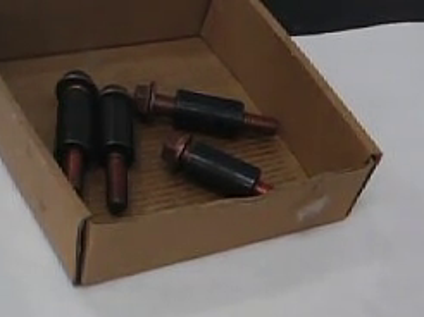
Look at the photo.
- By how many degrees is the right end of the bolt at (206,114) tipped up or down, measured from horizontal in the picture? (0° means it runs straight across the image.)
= down by 11°
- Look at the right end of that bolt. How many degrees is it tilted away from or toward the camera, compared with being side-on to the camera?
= away by 7°
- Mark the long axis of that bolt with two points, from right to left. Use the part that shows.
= (278,127) and (133,100)
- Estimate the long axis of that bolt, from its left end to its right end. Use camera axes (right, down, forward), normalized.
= [0.98, 0.17, 0.14]
